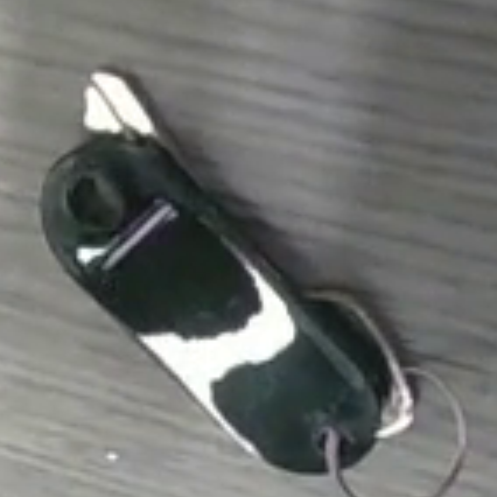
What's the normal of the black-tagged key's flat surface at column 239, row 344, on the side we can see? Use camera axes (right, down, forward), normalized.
[-0.32, 0.47, -0.82]
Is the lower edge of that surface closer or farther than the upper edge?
farther
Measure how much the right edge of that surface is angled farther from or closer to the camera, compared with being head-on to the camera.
22° closer to the camera
